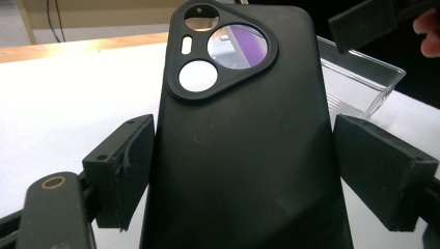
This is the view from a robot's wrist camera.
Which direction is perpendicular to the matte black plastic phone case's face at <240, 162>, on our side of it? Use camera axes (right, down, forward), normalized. (0.01, -0.35, -0.94)
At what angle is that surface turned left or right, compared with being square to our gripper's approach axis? right by 1 degree
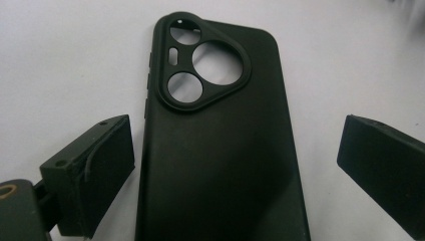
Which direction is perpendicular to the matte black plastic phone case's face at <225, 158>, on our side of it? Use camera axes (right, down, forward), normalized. (0.22, -0.36, -0.91)
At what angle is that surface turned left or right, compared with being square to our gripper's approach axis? right by 16 degrees
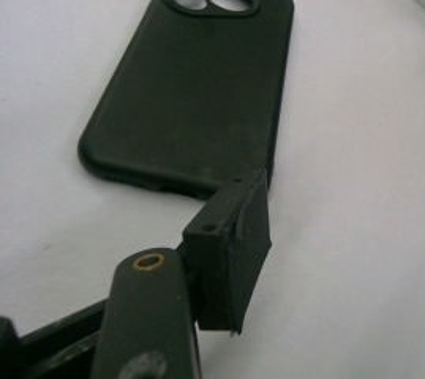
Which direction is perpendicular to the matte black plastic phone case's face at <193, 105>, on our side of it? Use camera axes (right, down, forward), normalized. (0.09, -0.45, -0.89)
